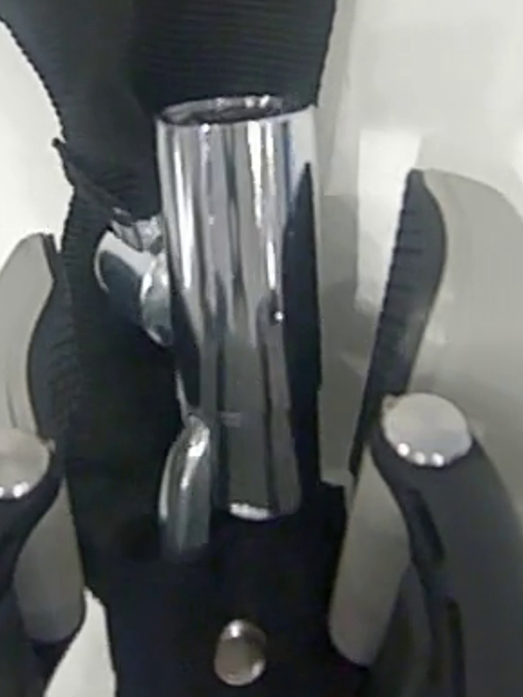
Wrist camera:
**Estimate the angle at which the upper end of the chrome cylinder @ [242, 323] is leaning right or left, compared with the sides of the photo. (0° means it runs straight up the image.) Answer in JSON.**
{"direction": "right", "degrees": 1}

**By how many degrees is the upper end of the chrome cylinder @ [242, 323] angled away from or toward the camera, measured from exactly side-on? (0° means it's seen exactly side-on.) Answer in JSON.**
{"direction": "toward", "degrees": 8}

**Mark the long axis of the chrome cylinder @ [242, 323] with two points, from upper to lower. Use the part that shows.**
[246, 96] and [238, 558]

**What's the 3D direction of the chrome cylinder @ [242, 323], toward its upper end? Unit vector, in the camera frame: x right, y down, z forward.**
x=0.03, y=-0.99, z=-0.15

